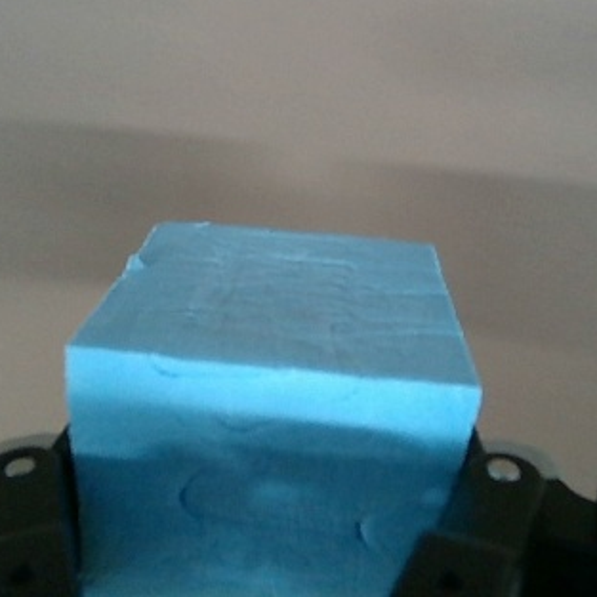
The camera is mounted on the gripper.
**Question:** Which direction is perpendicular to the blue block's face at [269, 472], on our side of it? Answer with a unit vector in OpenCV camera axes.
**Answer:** (-0.03, 0.46, -0.89)

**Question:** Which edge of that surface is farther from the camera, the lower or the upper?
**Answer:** lower

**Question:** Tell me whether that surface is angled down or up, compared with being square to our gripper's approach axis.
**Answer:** down

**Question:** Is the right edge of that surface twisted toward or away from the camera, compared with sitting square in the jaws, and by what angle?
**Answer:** 0 deg

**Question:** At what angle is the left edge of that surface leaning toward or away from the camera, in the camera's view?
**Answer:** 4 deg away

